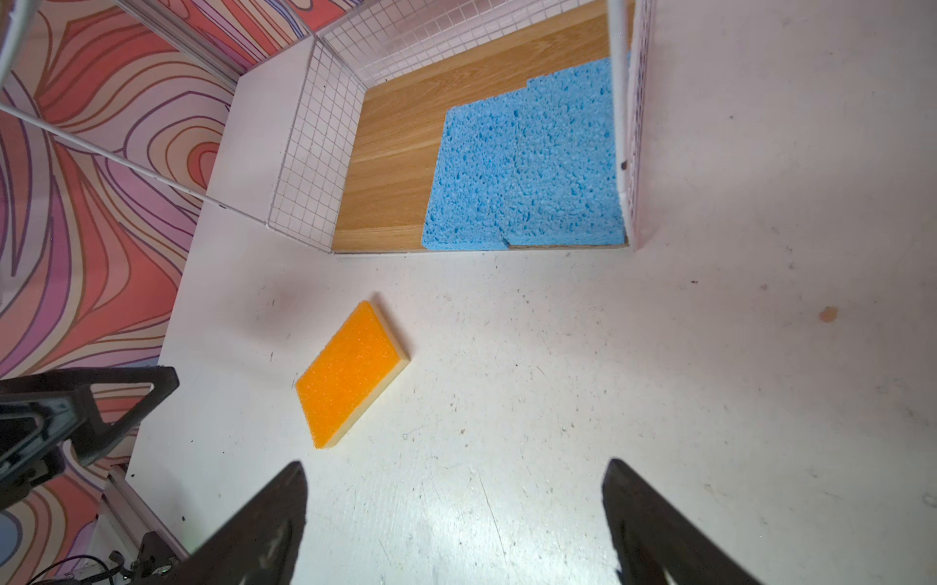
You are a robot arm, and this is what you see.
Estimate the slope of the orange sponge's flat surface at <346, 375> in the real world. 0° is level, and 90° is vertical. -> 0 degrees.
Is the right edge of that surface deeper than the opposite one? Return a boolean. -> False
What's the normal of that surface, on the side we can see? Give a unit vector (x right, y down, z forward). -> [-0.46, -0.23, -0.86]
